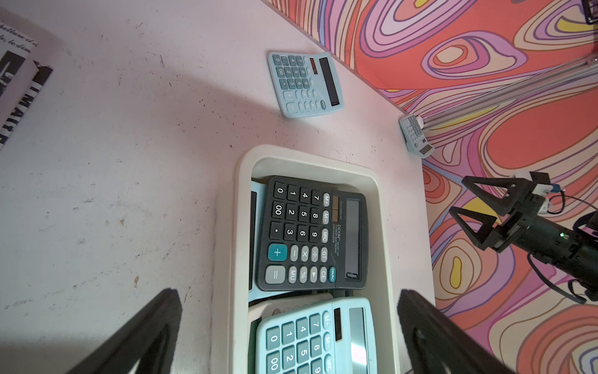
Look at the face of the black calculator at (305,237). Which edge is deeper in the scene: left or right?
The right edge.
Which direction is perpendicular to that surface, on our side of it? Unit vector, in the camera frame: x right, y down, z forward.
x=0.48, y=-0.17, z=-0.86
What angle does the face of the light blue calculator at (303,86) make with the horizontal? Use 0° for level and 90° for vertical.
9°.
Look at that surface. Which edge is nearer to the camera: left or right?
The left edge.
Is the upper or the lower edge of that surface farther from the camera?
The upper edge.
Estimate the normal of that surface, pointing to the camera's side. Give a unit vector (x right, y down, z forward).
x=0.49, y=-0.12, z=-0.86
